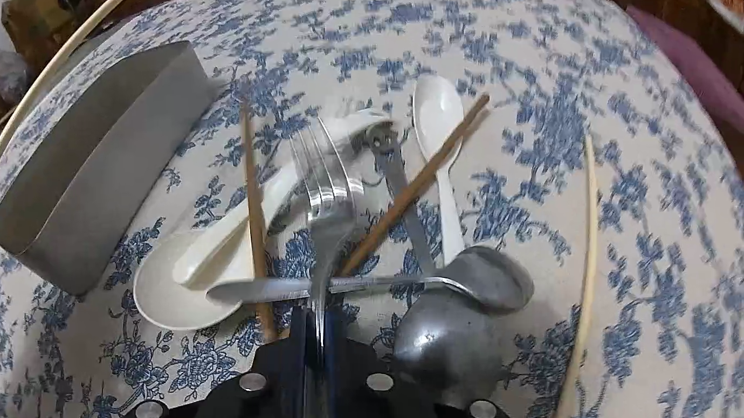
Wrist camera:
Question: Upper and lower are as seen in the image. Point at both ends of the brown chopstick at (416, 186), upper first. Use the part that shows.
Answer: (487, 94) and (341, 275)

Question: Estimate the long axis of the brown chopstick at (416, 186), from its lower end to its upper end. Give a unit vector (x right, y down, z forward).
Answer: x=0.61, y=-0.69, z=0.38

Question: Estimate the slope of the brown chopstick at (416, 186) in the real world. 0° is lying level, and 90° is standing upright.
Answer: 3°

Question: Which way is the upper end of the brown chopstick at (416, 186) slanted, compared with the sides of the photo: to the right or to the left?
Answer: Right

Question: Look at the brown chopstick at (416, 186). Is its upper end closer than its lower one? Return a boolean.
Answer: False

